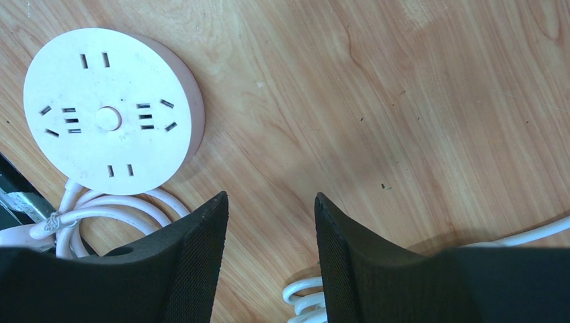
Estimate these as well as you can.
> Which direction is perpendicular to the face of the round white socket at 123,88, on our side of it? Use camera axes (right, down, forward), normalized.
x=-0.01, y=0.31, z=-0.95
